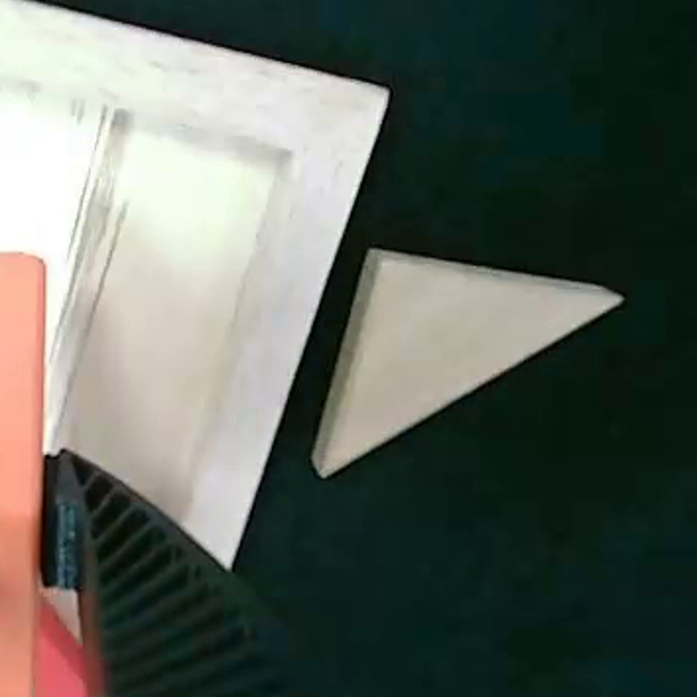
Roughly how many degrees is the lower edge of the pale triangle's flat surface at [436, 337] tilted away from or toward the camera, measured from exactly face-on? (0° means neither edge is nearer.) 20° away.
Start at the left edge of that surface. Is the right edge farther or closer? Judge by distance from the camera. Farther.
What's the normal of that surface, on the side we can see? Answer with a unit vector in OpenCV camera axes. [0.20, 0.34, -0.92]
